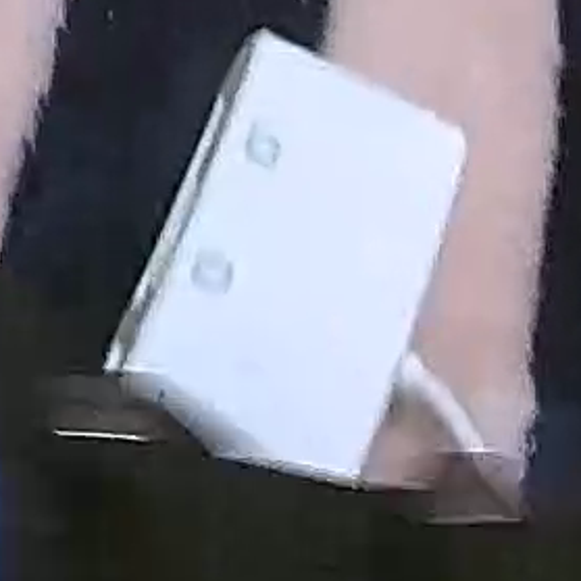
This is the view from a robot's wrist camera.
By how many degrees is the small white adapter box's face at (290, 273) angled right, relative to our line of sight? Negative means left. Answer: 25
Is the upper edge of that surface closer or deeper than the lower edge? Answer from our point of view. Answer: Deeper
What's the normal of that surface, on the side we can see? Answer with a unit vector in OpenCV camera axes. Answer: x=0.41, y=-0.23, z=-0.88
